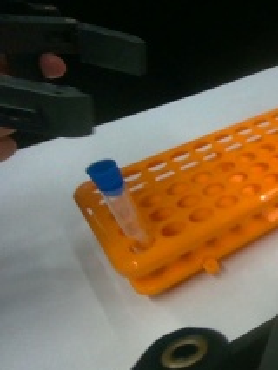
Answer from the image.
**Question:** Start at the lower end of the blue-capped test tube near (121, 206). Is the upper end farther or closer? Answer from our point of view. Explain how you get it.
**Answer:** Ends: upper (98, 161); lower (144, 248)
Axis, lower to upper (right, down, forward): [-0.25, -0.67, -0.69]
Result: Closer

